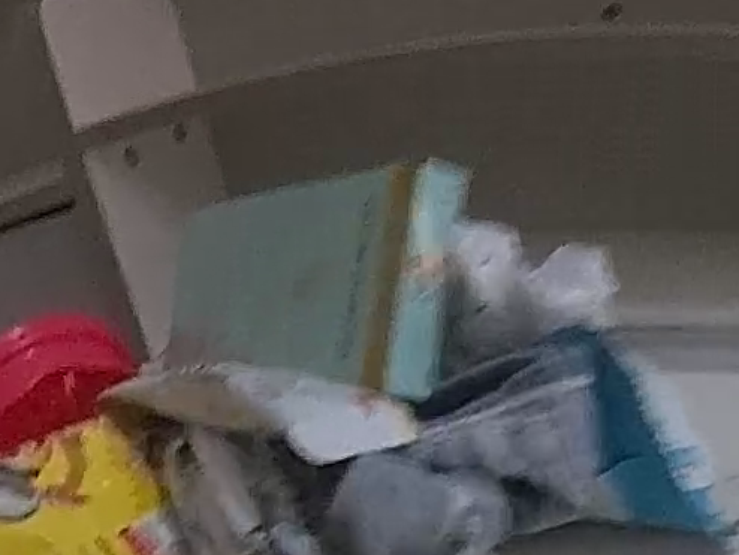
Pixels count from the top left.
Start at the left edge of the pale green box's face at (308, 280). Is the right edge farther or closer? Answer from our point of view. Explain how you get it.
Normal (right, down, forward): x=-0.75, y=-0.24, z=-0.61
Result: Closer
